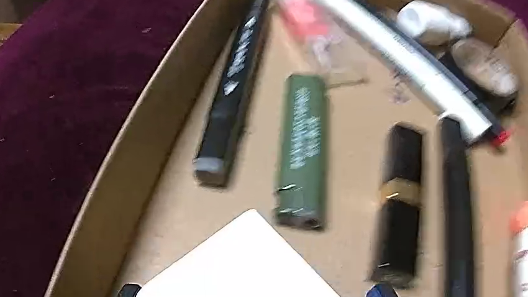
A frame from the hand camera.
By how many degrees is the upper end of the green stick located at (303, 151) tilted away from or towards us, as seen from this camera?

38° away

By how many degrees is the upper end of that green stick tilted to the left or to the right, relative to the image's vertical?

5° right

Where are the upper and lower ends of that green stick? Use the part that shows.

(309, 75) and (297, 228)

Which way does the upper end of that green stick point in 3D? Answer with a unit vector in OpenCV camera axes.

(0.12, -0.80, 0.58)

